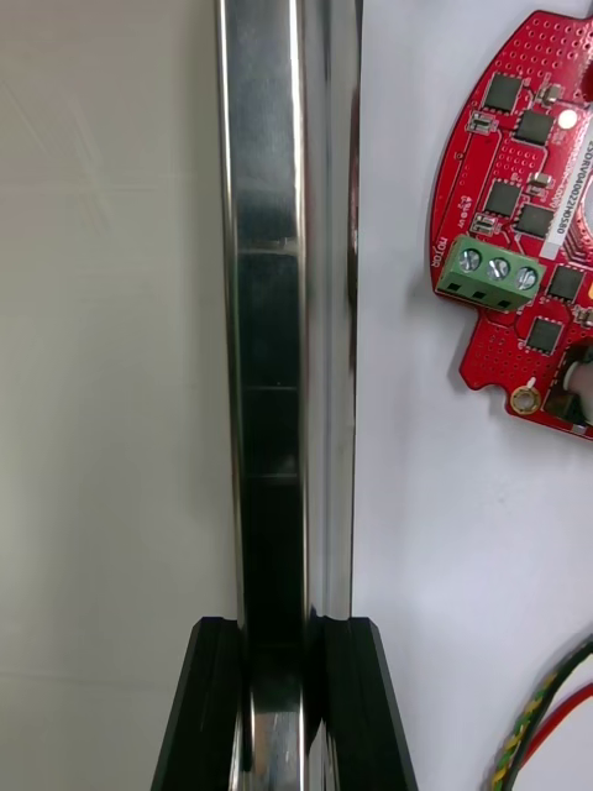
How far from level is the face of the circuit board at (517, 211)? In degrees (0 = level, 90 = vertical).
1 degree
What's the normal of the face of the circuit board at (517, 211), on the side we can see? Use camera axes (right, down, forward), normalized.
x=-0.04, y=0.21, z=-0.98
